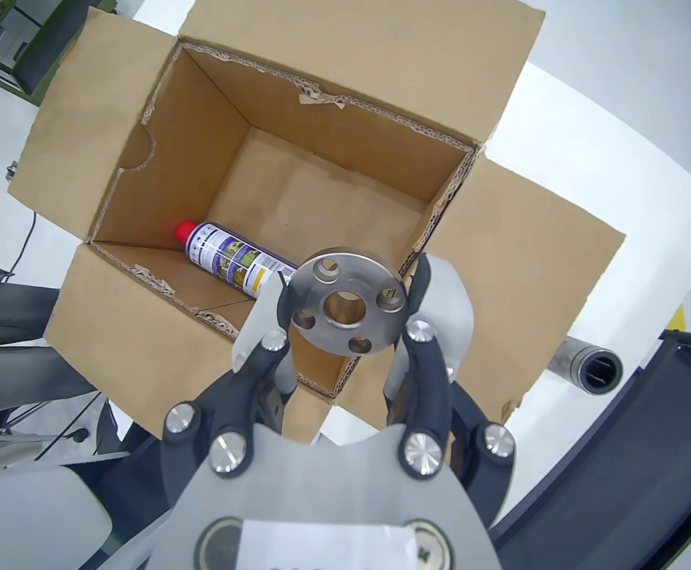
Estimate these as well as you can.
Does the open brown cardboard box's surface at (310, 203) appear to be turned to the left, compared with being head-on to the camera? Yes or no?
yes
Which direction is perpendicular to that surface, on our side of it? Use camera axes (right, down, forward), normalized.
(-0.14, 0.05, -0.99)
